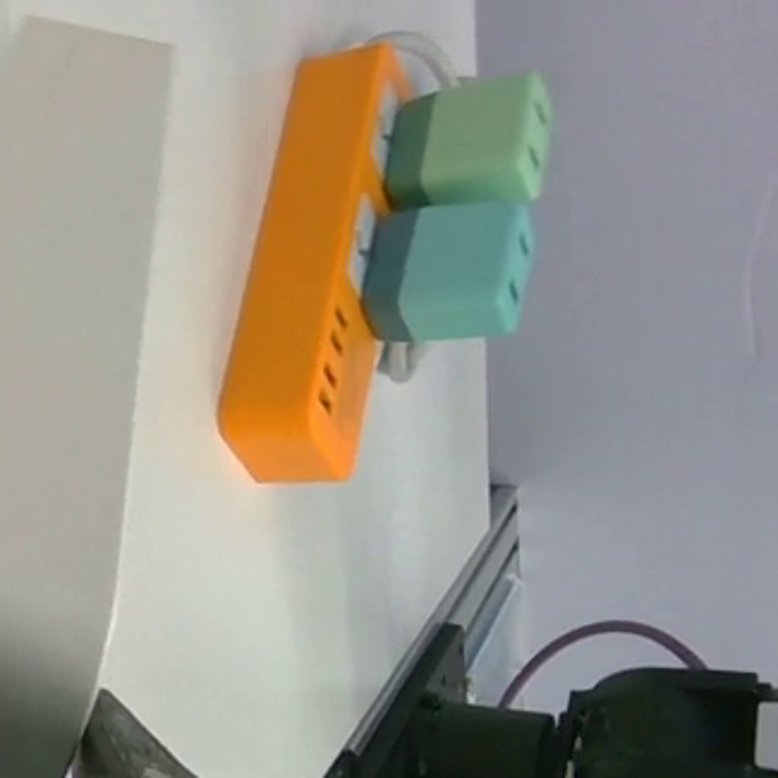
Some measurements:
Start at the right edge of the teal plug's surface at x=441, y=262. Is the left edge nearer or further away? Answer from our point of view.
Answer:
further away
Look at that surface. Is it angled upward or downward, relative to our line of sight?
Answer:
upward
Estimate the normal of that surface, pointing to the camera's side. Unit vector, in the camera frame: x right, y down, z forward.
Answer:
(-0.23, -0.45, -0.86)
